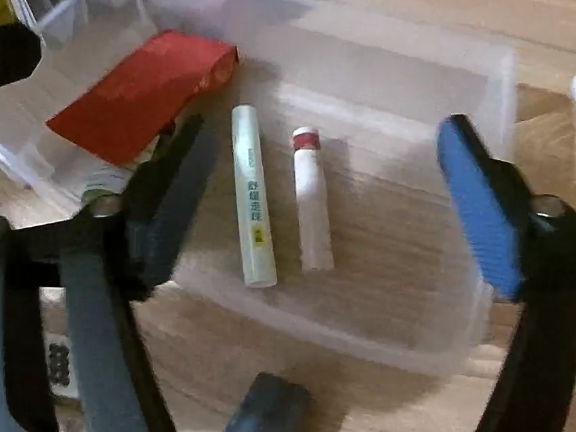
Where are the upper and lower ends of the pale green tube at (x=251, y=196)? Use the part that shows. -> (x=244, y=104) and (x=261, y=288)
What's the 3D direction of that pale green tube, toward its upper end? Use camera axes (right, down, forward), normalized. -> (-0.12, -0.94, 0.31)
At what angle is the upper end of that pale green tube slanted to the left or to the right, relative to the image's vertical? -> 5° left
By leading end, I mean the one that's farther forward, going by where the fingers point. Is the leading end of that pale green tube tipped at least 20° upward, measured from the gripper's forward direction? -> yep
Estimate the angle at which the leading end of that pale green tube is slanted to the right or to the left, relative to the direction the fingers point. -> 11° left
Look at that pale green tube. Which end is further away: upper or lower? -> upper
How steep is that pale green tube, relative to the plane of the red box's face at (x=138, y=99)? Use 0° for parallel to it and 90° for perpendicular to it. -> 16°
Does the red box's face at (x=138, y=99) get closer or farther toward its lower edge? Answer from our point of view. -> closer
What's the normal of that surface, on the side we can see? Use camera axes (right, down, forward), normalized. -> (0.10, -0.57, -0.81)
